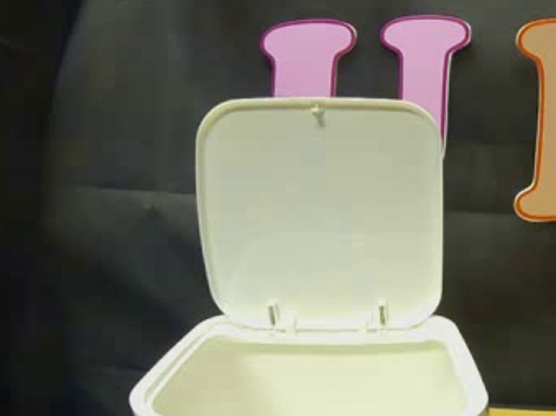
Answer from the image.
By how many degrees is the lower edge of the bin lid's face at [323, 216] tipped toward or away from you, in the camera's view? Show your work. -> Normal (right, down, forward): [-0.20, 0.21, -0.96]
Result: Away from me by 13°
